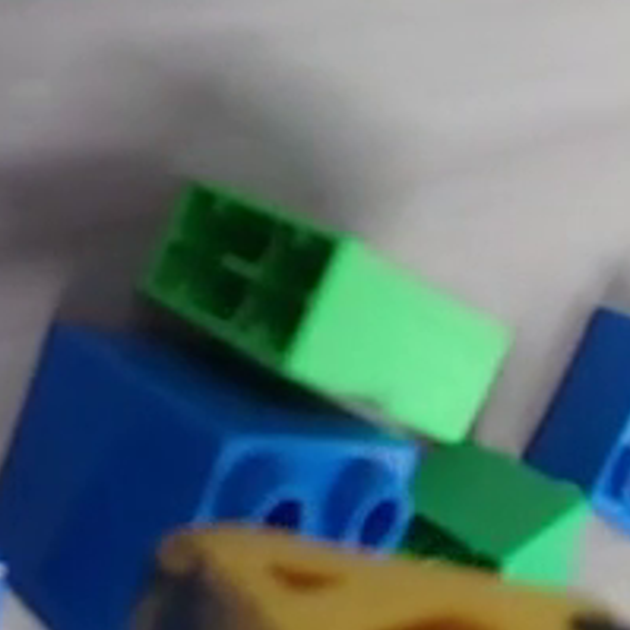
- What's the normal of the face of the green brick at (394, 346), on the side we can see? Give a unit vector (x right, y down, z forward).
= [0.64, 0.30, -0.71]
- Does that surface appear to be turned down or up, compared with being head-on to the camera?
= down
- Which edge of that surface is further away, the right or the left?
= right
